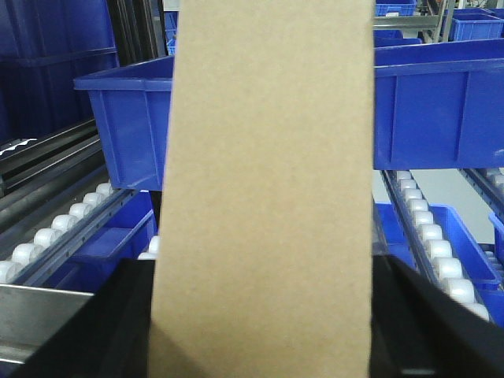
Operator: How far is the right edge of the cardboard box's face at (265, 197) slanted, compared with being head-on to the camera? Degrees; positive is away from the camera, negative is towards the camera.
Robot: -3
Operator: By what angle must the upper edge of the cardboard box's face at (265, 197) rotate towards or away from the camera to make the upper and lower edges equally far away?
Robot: turn it towards the camera by 1°
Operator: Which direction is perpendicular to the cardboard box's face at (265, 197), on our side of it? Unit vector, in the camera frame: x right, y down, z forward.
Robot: [-0.08, -0.04, -1.00]
